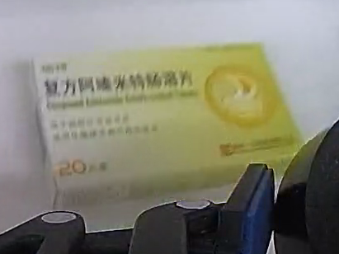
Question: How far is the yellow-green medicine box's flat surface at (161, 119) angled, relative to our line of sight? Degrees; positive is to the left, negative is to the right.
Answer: -14

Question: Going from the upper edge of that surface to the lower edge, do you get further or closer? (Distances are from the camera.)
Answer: closer

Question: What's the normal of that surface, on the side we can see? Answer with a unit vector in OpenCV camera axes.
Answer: (0.23, -0.42, -0.88)

